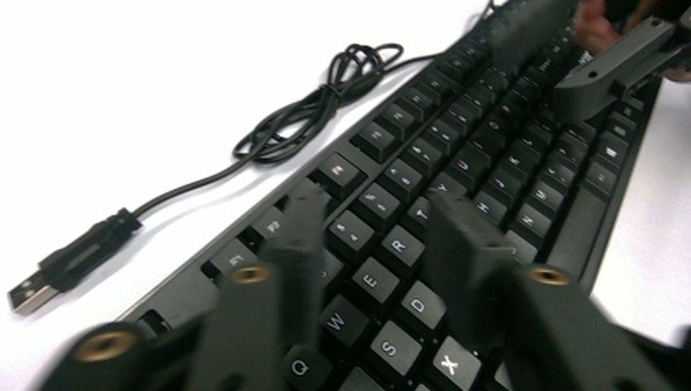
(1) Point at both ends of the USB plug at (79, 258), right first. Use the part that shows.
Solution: (133, 216) and (13, 309)
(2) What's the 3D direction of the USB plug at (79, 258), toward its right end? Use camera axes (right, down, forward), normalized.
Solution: [0.61, -0.66, 0.45]
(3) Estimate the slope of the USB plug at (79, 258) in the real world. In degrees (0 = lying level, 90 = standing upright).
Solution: 5°
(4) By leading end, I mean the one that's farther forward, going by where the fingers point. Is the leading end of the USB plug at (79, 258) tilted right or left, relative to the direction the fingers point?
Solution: right
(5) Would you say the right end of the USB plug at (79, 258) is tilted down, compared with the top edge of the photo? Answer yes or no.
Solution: no
